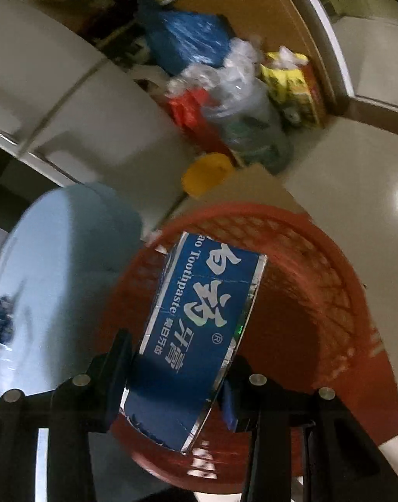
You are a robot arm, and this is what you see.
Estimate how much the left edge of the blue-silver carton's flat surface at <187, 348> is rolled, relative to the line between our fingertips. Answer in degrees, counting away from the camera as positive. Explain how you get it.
Normal (right, down, forward): (-0.20, -0.27, -0.94)
Line between the fingertips: (0.99, 0.01, 0.14)
Result: 20
